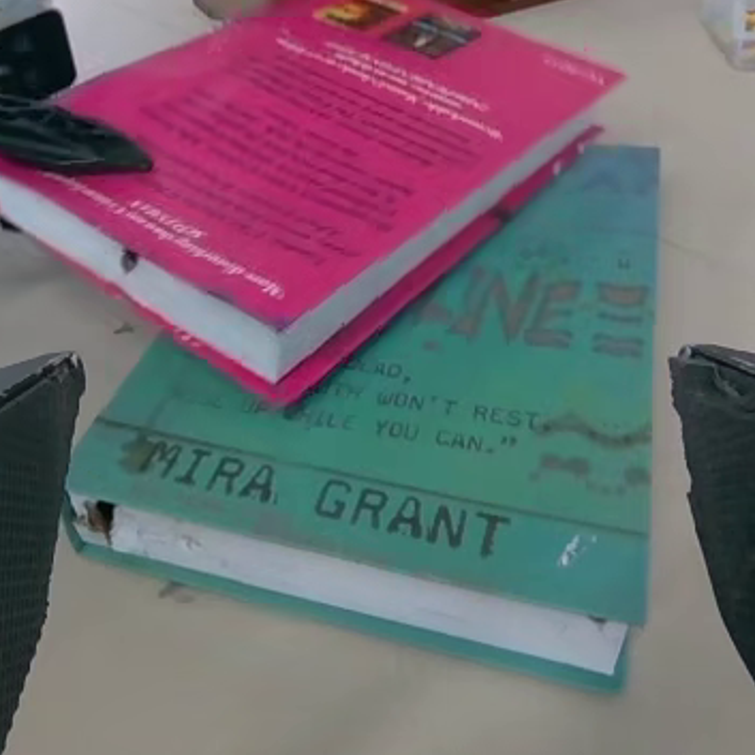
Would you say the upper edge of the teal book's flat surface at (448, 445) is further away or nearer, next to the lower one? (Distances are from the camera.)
further away
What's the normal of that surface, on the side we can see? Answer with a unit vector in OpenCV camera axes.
x=-0.02, y=-0.72, z=-0.69
